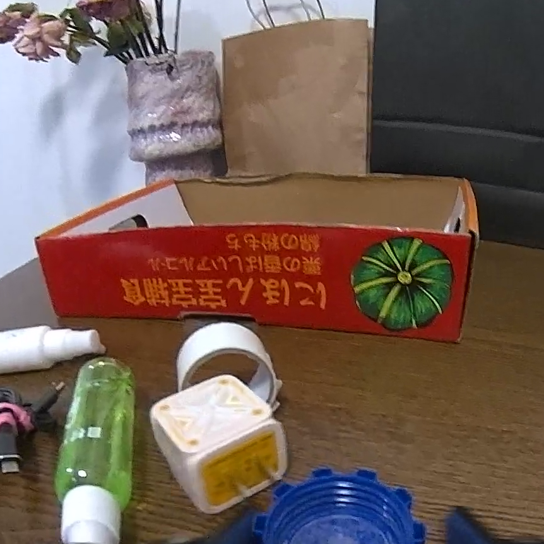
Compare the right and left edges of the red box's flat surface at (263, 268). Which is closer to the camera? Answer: right
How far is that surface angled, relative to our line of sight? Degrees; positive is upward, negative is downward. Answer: -24
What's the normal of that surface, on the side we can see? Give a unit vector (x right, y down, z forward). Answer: (-0.33, 0.39, -0.86)
